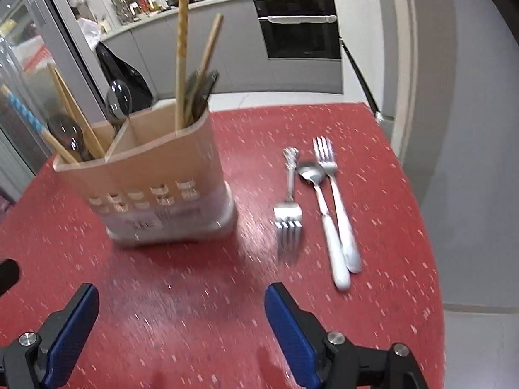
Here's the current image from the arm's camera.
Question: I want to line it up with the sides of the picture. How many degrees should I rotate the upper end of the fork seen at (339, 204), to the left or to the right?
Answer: Turn it to the right by 14°

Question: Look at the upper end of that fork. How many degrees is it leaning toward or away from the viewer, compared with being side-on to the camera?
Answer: Away from the viewer by 43°

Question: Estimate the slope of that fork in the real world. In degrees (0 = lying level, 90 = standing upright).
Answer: 1°

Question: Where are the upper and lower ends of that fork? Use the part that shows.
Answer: (318, 137) and (353, 273)

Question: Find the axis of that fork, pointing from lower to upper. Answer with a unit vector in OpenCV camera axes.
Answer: [0.00, -0.71, 0.70]

